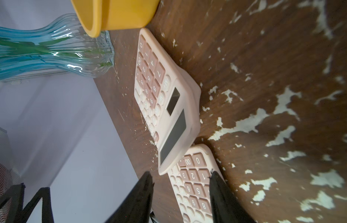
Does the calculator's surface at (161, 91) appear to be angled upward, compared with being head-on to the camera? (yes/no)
No.
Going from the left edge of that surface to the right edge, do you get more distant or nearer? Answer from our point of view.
Nearer.
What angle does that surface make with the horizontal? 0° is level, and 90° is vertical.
8°.
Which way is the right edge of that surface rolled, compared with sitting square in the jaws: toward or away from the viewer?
Toward.
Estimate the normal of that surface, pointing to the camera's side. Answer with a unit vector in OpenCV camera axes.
x=-0.82, y=0.22, z=-0.54
